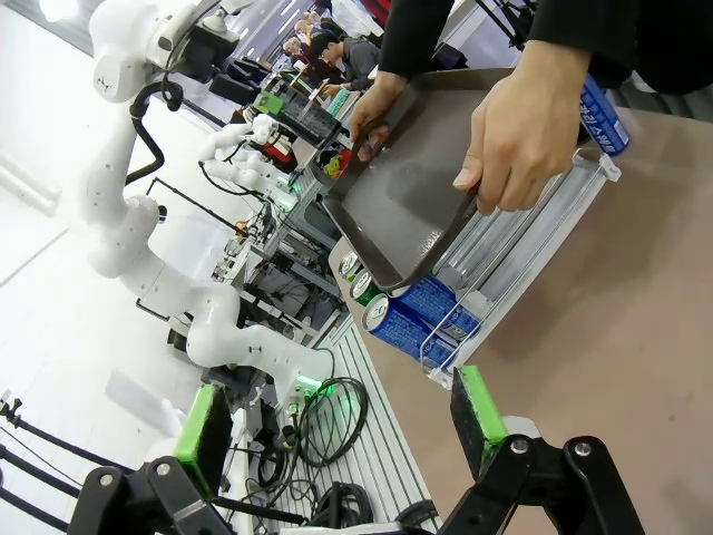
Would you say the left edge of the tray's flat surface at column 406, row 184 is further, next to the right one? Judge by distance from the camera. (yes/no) Yes
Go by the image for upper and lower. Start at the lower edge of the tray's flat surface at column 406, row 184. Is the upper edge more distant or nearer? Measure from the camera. More distant
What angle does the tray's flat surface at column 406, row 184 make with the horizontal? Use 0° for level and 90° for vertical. 4 deg
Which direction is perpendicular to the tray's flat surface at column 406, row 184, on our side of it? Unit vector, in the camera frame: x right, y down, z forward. (-0.78, -0.44, -0.44)
